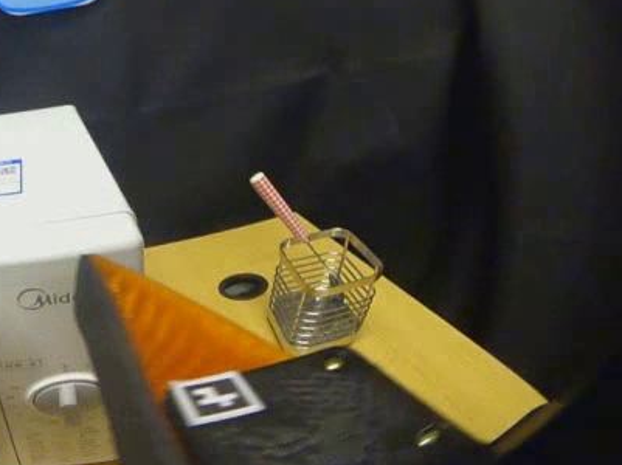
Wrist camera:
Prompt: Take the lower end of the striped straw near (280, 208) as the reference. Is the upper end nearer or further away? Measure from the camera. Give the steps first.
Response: Ends: upper (252, 176); lower (308, 240)
Axis, lower to upper (right, down, forward): x=-0.54, y=-0.69, z=-0.49
Result: Nearer

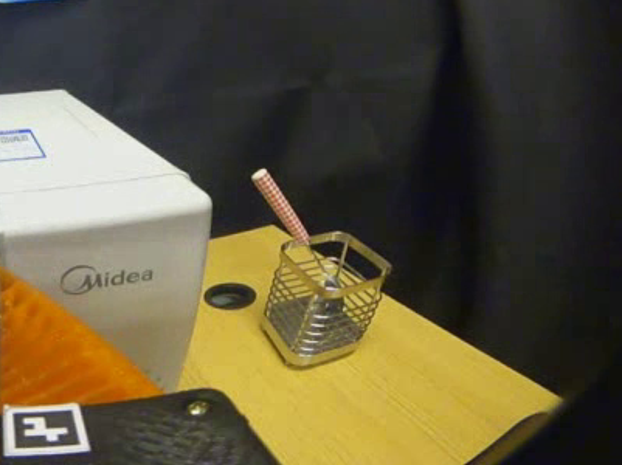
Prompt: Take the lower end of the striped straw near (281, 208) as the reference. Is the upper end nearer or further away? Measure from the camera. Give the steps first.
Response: Ends: upper (256, 171); lower (305, 245)
Axis, lower to upper (right, down, forward): x=-0.43, y=-0.71, z=-0.56
Result: Nearer

